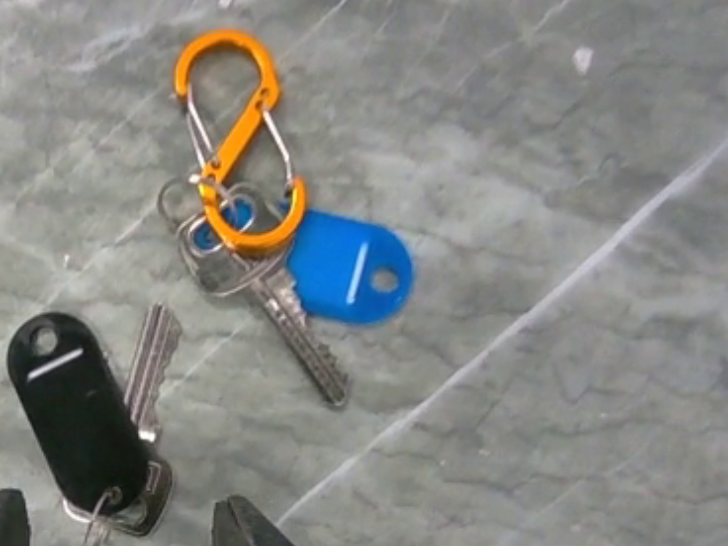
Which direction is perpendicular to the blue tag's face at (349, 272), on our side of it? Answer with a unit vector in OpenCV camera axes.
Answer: (0.19, -0.16, -0.97)
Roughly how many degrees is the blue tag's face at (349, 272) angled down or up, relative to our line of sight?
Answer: up by 9 deg
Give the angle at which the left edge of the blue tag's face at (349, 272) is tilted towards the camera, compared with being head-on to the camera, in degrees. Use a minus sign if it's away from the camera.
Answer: 10
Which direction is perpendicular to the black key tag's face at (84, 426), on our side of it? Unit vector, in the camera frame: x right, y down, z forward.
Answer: (0.11, -0.19, -0.98)
